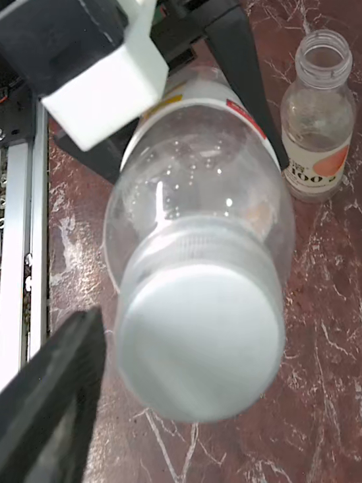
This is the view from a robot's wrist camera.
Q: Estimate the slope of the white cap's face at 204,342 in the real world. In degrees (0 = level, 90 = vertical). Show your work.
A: Normal (right, down, forward): x=-0.09, y=0.45, z=-0.89
Up: x=-0.18, y=-0.30, z=-0.94
Result: 44 deg
